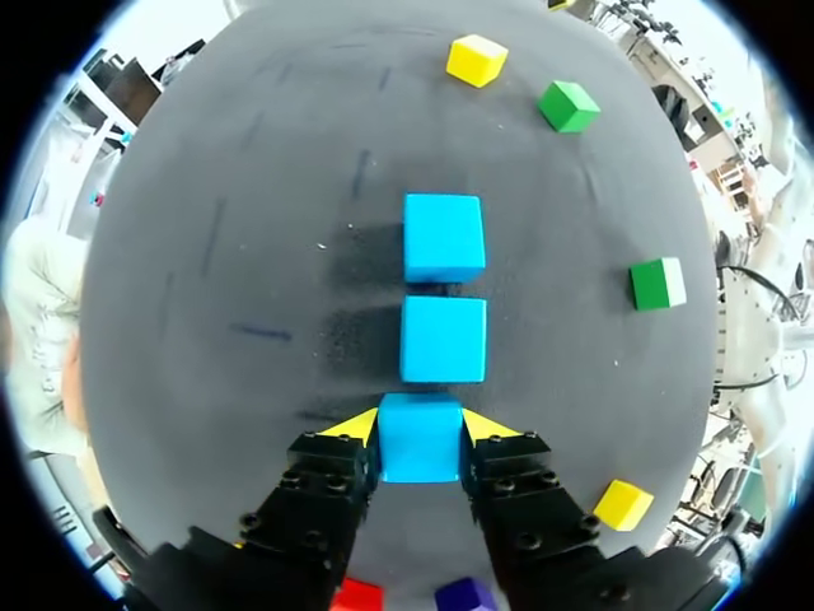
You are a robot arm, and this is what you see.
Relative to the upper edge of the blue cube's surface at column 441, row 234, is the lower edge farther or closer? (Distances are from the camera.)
Closer.

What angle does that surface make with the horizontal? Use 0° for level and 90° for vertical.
2°.

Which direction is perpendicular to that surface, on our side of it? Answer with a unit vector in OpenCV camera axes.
[0.04, -0.08, -1.00]

